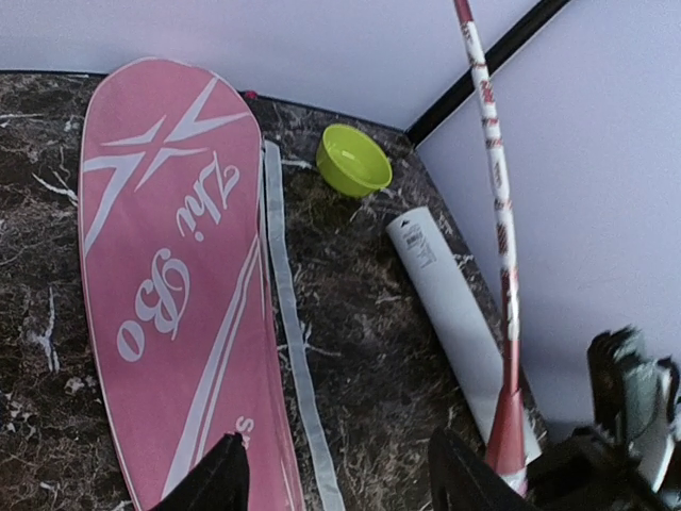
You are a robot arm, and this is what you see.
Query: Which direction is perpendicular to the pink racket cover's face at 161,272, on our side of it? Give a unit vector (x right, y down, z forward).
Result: x=0.55, y=-0.49, z=-0.68
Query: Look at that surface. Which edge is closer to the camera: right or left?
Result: Left.
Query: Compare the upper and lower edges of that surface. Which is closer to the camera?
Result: Lower.
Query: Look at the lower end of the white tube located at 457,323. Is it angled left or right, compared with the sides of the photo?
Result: Right.
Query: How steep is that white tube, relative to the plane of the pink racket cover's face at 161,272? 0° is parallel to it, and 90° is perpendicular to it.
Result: 4 degrees.
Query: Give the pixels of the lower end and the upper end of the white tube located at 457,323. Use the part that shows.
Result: 500,437 and 407,212
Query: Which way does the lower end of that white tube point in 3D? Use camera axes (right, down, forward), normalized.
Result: x=0.36, y=0.90, z=-0.26
